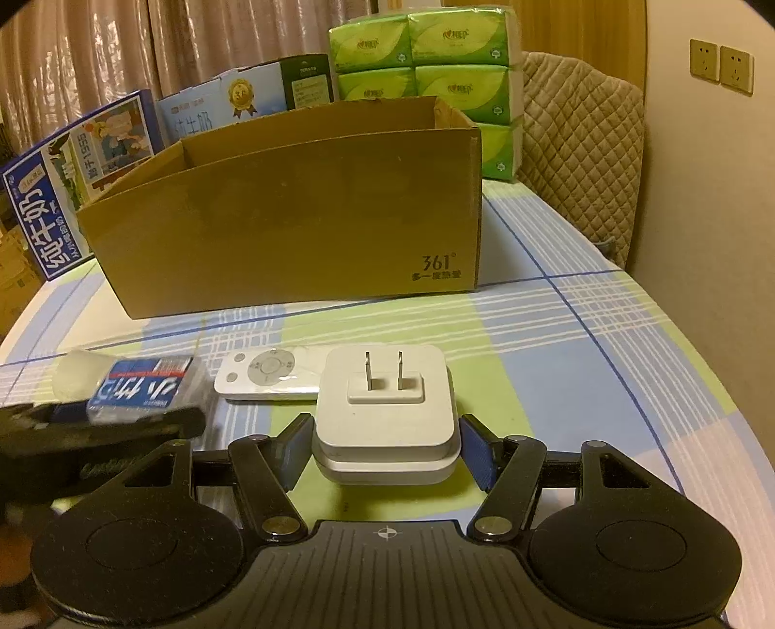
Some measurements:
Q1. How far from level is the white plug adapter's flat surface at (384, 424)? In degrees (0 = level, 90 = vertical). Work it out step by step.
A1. Normal (right, down, forward): (-0.03, -0.78, -0.62)
Up: (-0.09, -0.76, -0.64)
Result: 4 deg

